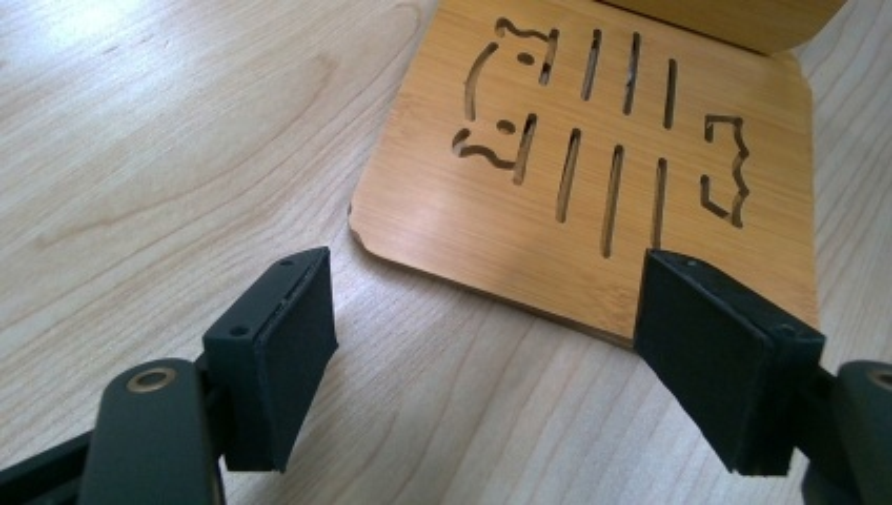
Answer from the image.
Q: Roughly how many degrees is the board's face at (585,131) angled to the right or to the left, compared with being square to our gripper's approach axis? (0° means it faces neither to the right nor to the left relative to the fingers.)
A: to the right by 11°
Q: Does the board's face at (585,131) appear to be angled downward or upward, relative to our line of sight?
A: upward
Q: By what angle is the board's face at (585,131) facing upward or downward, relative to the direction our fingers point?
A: upward by 40°
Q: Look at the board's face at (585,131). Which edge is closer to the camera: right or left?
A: the left edge
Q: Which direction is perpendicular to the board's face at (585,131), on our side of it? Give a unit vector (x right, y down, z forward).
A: x=0.15, y=-0.38, z=-0.91
